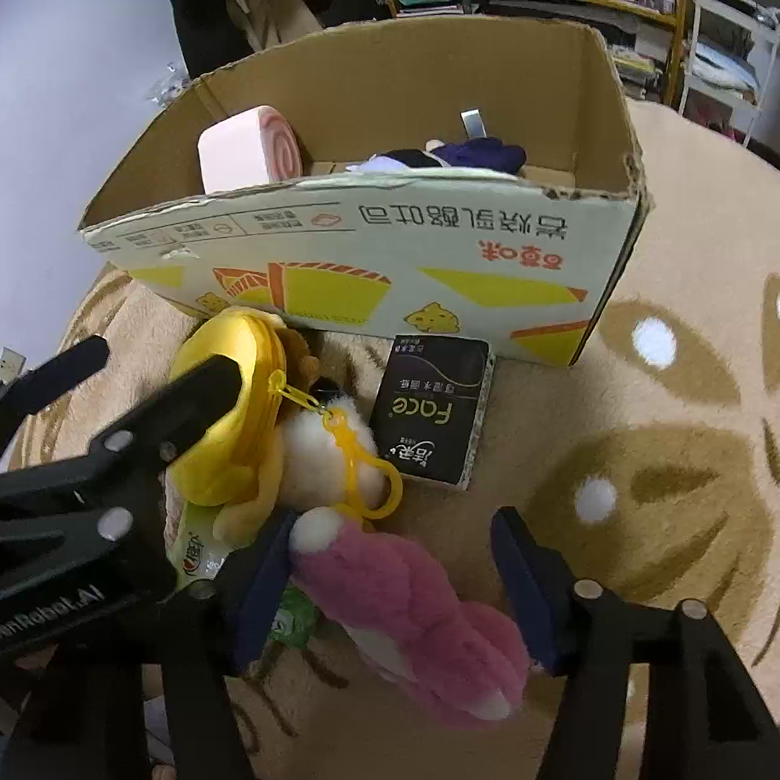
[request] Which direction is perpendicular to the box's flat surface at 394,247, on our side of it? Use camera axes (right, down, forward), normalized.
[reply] [-0.24, 0.94, -0.23]
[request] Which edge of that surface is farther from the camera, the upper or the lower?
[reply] the lower edge
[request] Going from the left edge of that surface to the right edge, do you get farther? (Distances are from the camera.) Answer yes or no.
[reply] no
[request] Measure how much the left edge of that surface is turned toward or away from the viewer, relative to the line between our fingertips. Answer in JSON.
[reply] {"direction": "away", "degrees": 14}
